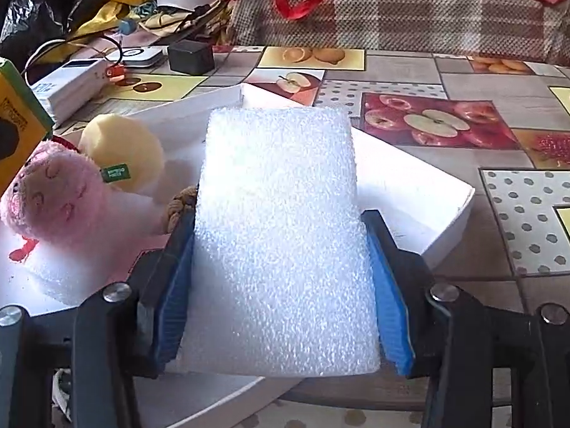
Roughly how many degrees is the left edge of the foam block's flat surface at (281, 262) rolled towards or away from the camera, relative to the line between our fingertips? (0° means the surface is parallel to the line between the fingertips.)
7° away
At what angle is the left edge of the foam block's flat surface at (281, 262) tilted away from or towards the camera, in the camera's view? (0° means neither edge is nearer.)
7° away
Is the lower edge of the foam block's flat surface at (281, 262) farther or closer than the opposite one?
closer
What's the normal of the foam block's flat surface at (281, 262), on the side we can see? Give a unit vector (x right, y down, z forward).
(-0.10, -0.37, -0.92)
